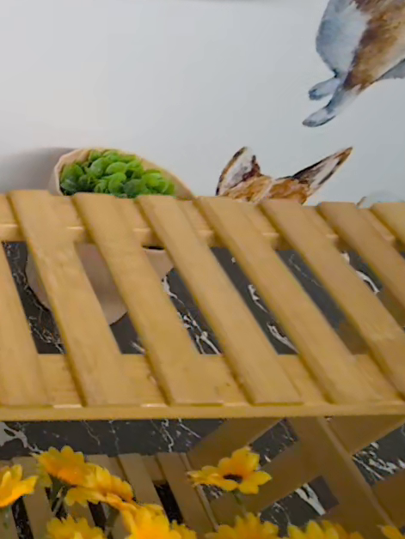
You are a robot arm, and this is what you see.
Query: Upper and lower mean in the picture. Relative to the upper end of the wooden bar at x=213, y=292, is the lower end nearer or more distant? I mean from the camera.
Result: nearer
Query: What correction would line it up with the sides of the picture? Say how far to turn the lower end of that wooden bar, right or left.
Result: turn it left by 32°
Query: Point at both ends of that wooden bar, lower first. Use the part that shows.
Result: x=282, y=405 and x=150, y=191
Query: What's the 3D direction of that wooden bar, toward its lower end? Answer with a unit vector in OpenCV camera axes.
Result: (0.42, 0.75, -0.50)
